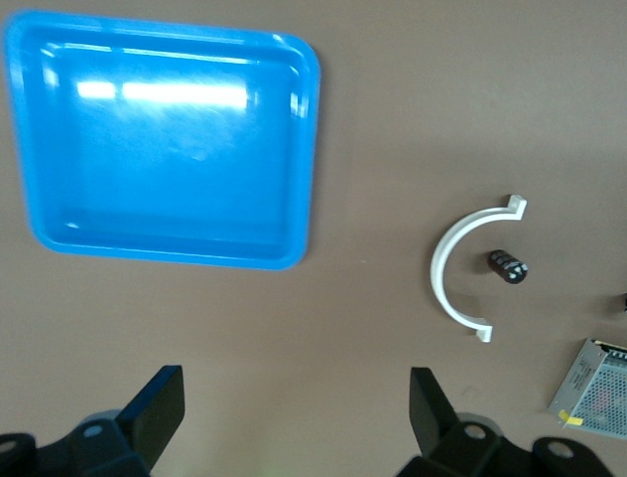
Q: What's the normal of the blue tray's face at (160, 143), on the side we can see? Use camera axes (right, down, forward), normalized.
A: (-0.01, 0.29, -0.96)
